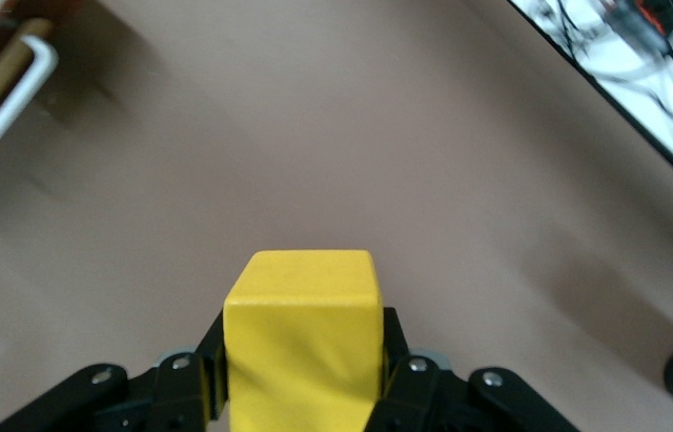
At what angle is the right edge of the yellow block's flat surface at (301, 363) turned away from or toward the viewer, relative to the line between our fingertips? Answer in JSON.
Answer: {"direction": "toward", "degrees": 1}
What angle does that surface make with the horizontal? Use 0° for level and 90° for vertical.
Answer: 1 degree.
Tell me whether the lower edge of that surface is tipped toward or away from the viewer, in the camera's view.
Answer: Away.
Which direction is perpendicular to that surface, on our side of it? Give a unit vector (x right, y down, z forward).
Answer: (-0.01, 0.19, -0.98)
